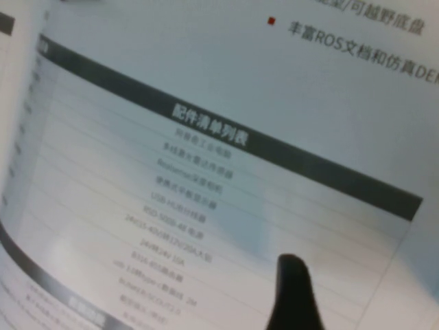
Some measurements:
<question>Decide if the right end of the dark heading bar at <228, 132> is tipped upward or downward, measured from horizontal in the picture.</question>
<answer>down</answer>
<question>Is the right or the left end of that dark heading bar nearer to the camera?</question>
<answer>right</answer>
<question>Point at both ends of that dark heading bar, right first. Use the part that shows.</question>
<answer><417, 210> and <36, 51></answer>
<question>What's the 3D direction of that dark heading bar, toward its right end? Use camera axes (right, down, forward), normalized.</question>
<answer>[0.88, 0.39, -0.27]</answer>
